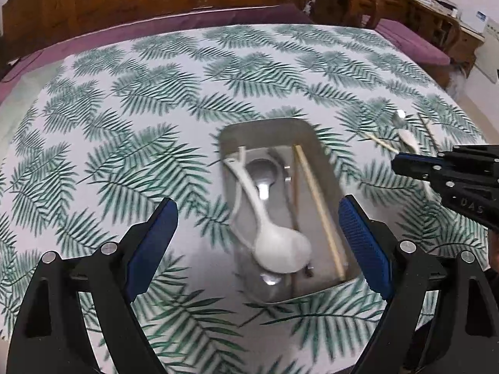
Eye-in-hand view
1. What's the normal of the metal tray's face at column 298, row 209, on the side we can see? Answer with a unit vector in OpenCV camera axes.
x=0.02, y=-0.50, z=-0.87
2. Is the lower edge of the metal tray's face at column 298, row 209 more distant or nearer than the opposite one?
Nearer.
